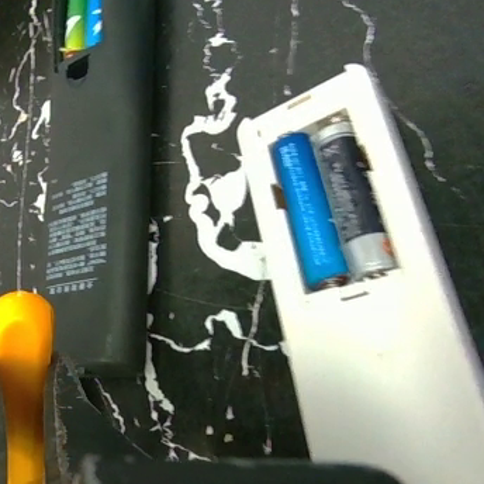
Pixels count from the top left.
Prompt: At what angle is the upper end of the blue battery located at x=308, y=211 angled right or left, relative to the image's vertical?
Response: 15° left

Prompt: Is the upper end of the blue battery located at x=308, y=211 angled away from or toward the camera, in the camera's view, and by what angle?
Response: 25° away

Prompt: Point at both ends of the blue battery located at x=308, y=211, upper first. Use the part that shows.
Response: x=288, y=135 and x=328, y=286

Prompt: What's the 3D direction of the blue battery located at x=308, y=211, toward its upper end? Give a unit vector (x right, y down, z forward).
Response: x=-0.19, y=-0.90, z=0.40

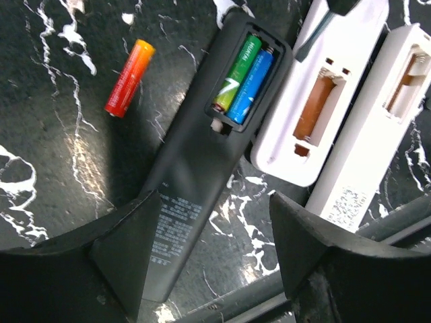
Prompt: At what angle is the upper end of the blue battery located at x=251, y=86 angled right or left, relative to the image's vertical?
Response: 27° right

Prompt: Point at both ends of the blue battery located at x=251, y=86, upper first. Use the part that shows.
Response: x=270, y=48 and x=233, y=121

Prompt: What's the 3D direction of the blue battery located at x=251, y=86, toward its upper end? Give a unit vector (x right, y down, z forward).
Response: x=0.45, y=-0.89, z=-0.06

